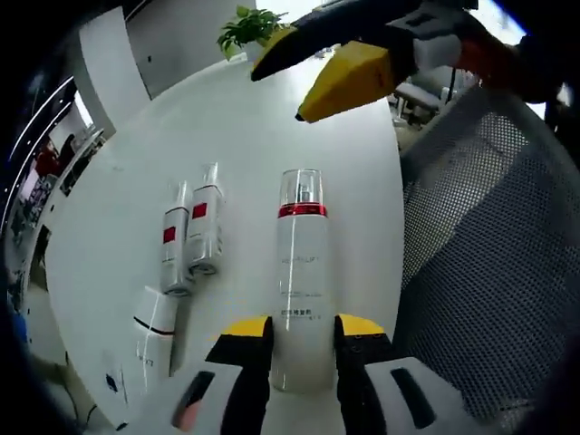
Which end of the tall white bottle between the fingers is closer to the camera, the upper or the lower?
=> lower
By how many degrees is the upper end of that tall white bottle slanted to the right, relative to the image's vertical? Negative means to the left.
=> -1
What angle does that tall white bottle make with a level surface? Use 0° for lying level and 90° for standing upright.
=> 3°
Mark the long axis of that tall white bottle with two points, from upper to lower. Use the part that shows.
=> 300,169 and 305,392
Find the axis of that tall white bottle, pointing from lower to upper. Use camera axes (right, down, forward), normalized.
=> [0.01, -0.81, 0.58]
